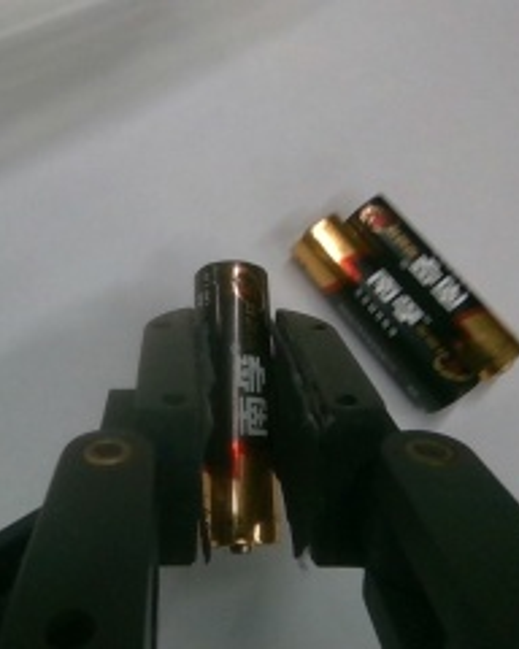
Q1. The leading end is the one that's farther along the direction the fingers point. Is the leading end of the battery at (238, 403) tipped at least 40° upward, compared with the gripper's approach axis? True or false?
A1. true

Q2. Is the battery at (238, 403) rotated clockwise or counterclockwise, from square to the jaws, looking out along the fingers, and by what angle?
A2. CW by 2°

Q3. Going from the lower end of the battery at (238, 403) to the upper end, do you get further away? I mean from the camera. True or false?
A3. true

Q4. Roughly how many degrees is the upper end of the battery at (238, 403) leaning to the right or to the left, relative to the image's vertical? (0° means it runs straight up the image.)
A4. 0°

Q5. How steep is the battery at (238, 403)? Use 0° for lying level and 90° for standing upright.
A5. 4°

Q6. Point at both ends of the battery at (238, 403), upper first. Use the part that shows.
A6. (238, 263) and (239, 553)

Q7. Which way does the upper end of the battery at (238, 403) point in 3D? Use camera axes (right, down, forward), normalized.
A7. x=-0.01, y=-0.95, z=0.31

